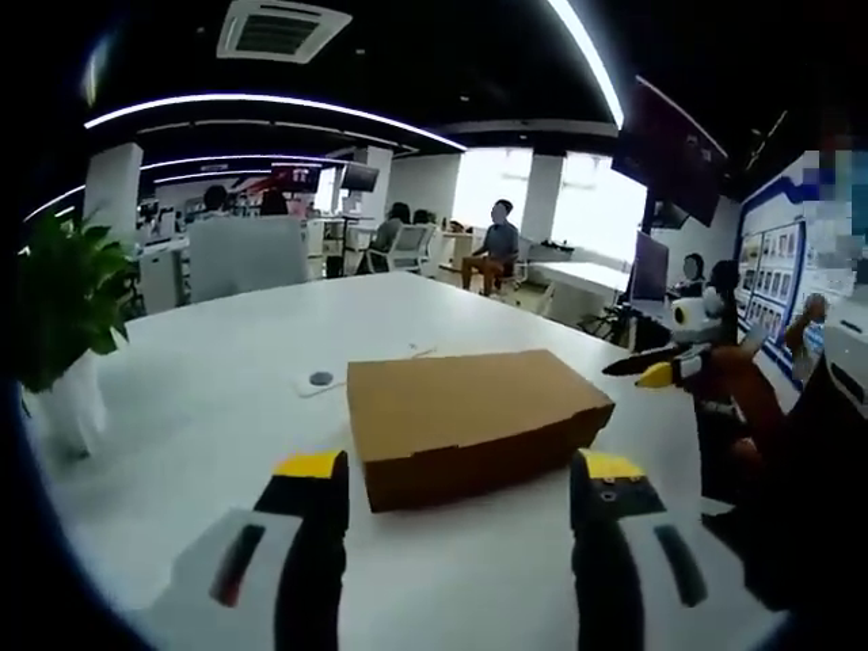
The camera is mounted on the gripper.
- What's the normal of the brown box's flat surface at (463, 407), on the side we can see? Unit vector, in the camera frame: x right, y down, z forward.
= [0.11, -0.92, -0.38]
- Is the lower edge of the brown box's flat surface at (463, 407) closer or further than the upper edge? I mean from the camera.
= closer
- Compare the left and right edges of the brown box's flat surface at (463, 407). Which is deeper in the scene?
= right
